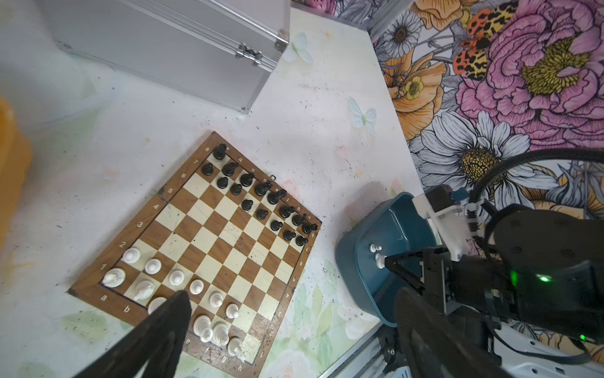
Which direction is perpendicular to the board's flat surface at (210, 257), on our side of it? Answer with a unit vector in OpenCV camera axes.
(0.54, -0.24, -0.81)
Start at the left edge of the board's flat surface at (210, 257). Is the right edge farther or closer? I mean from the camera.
farther
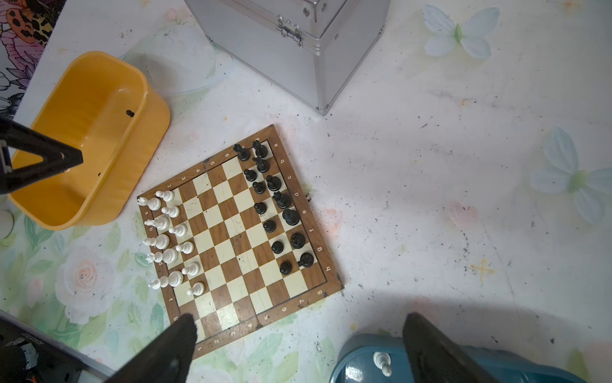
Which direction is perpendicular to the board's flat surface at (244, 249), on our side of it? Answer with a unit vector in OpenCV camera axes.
(-0.12, -0.21, -0.97)
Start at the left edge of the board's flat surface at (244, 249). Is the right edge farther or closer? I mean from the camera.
closer
